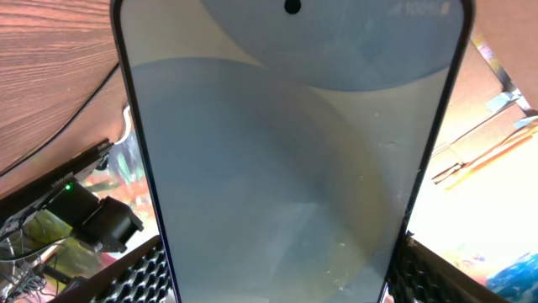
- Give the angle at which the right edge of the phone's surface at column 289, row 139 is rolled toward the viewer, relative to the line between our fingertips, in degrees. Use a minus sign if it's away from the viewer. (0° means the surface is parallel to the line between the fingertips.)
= 2
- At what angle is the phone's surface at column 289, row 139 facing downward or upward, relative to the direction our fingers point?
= 0 deg
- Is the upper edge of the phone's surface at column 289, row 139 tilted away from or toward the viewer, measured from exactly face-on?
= toward the viewer
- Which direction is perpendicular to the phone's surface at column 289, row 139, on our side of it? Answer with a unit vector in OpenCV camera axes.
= [-0.04, 0.44, -0.90]
